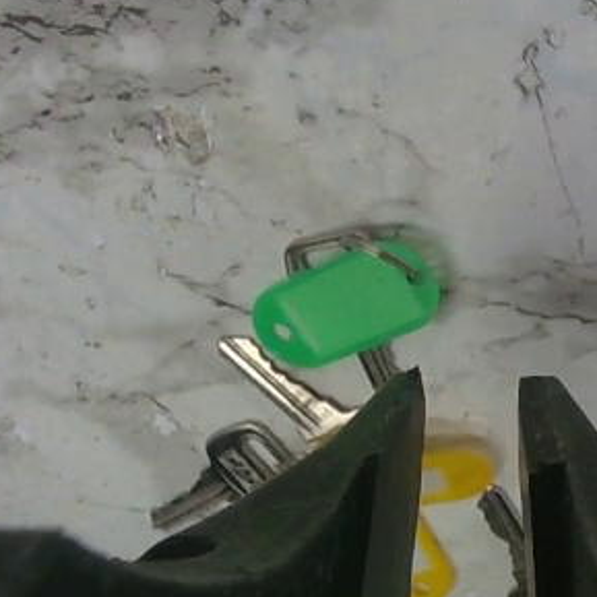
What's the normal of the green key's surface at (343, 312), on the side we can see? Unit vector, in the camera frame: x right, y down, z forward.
(-0.46, 0.46, -0.76)

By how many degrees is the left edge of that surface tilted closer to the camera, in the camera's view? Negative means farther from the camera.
-28

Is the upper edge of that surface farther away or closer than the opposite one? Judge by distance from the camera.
closer

